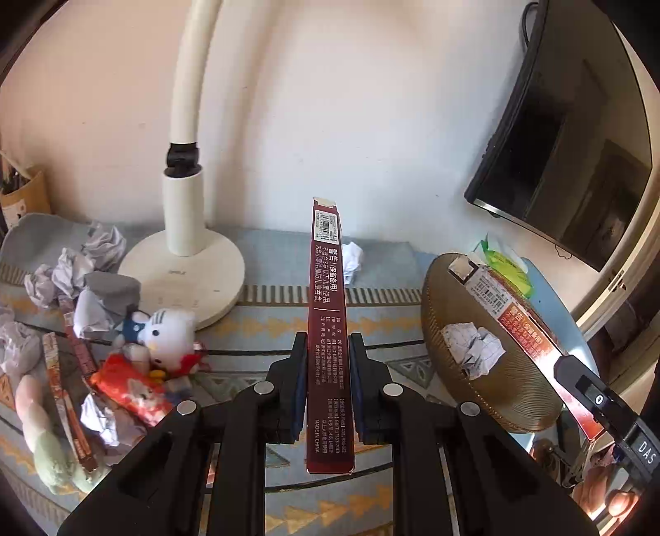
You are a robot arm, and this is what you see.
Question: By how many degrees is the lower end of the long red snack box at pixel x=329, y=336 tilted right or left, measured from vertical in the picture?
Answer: right by 1°

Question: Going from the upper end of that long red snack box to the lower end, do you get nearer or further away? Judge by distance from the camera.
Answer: nearer

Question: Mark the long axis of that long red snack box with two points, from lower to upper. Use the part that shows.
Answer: x=332, y=473 and x=326, y=197

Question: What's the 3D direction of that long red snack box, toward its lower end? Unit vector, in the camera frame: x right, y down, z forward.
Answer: (0.02, 0.76, -0.65)

